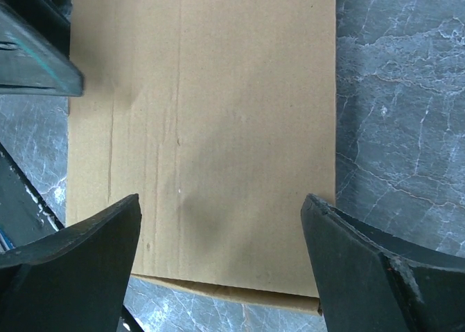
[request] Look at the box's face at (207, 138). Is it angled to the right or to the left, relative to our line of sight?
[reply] Left
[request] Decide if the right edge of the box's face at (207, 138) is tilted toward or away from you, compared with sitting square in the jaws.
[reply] Toward
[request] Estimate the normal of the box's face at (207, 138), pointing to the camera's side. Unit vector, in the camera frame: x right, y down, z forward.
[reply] [-0.28, -0.06, -0.96]
